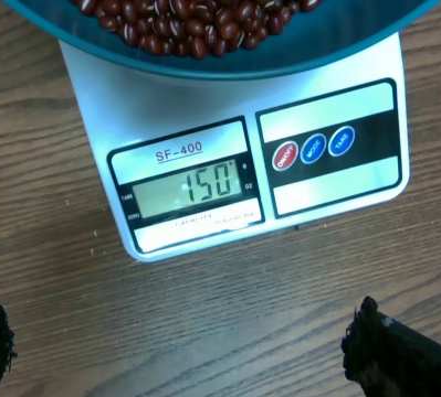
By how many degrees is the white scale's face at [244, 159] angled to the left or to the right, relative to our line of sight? To the right by 12°
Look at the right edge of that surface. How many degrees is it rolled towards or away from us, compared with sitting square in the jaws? Away from us by 3°
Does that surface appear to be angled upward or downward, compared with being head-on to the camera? Downward
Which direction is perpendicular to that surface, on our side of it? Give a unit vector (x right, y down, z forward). (0.14, 0.29, -0.95)
